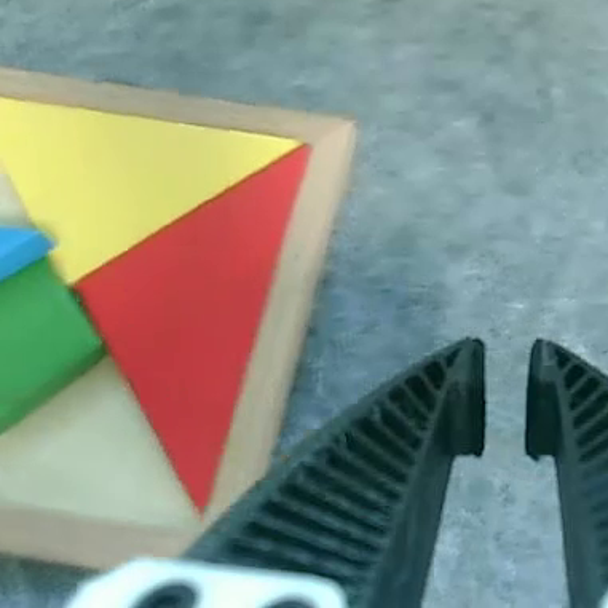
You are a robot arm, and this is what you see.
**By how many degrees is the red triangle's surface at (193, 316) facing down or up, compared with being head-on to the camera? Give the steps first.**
Normal (right, down, forward): [-0.26, -0.23, -0.94]
Result: 14° up

